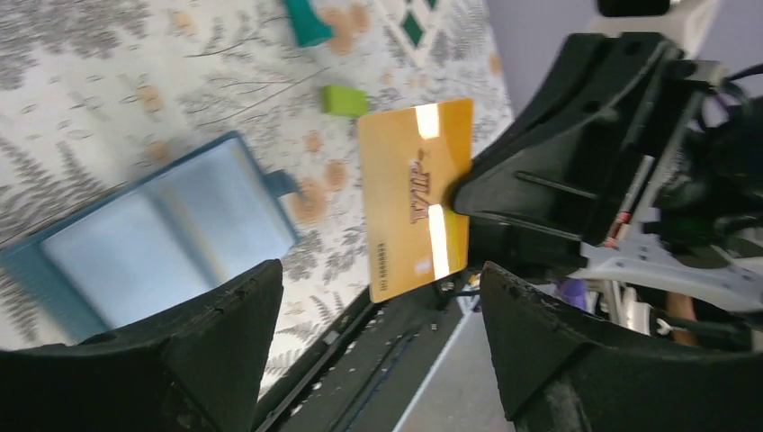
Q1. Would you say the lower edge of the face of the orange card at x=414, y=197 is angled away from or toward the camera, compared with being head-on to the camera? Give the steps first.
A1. Normal (right, down, forward): (0.45, 0.32, -0.83)
Result: Away

